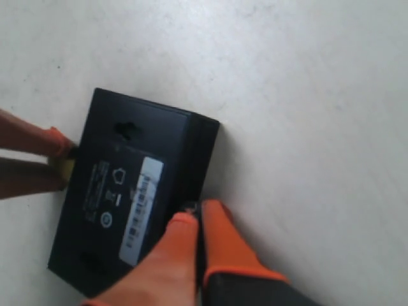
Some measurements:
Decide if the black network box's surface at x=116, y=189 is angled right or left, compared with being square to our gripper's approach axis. left
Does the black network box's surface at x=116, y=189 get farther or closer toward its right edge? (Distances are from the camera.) closer
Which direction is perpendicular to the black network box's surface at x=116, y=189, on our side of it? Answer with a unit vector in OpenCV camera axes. (-0.48, -0.05, -0.88)
